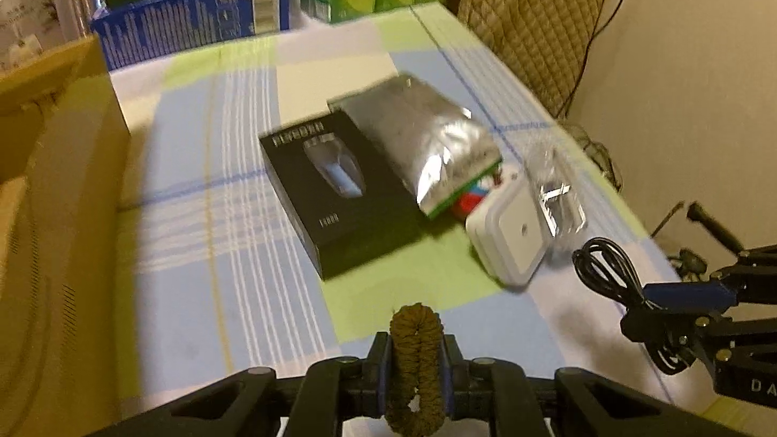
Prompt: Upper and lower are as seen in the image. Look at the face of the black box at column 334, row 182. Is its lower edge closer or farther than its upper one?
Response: closer

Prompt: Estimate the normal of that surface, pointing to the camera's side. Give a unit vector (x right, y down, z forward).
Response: [0.07, -0.61, -0.79]

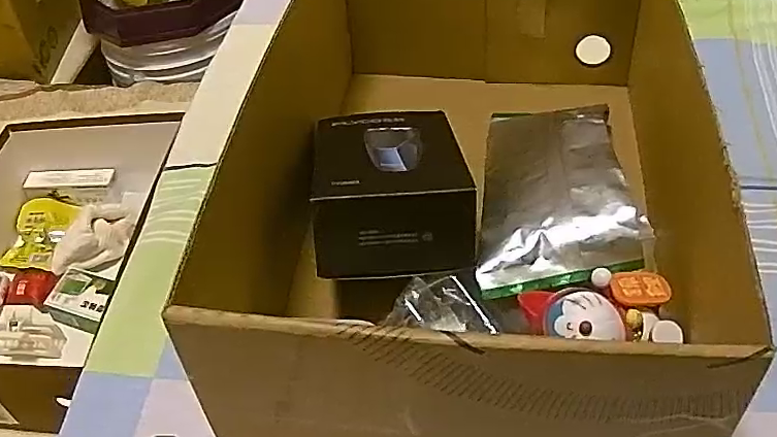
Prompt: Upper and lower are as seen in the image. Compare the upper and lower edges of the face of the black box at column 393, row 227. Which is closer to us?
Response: the upper edge

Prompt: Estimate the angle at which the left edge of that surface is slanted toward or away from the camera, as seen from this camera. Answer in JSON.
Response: {"direction": "toward", "degrees": 3}

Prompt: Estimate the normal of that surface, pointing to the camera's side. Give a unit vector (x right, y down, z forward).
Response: [0.04, 0.37, -0.93]

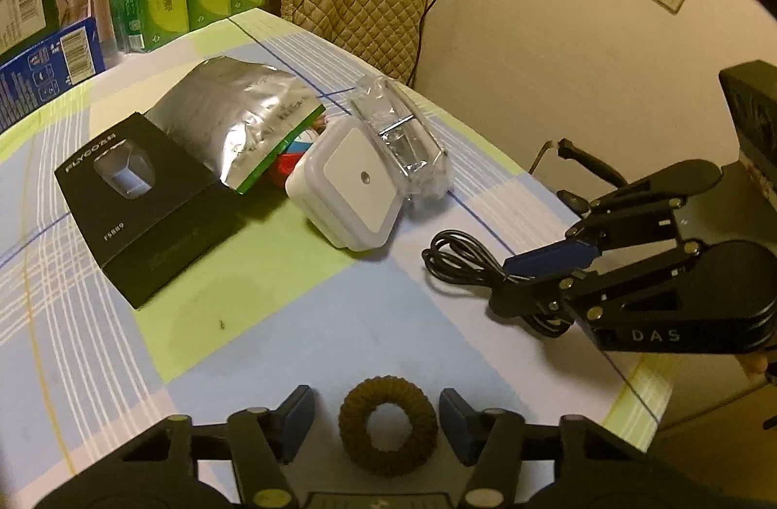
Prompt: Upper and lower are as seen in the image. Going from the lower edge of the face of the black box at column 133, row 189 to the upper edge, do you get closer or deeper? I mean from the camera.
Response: deeper

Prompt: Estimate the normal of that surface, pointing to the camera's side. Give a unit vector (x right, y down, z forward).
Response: [0.19, -0.58, -0.79]

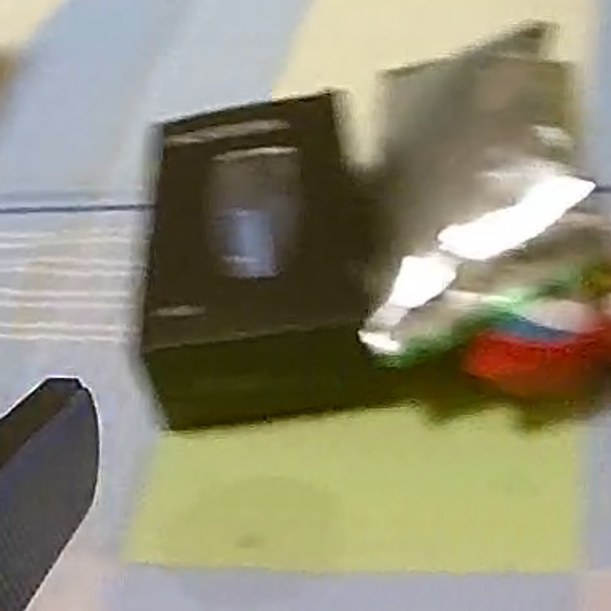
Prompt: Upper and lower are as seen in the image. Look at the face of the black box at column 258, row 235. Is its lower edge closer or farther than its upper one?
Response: closer

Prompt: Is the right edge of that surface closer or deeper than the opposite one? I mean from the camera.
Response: closer

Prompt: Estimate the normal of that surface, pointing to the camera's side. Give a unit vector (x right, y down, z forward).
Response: [-0.19, -0.67, -0.72]

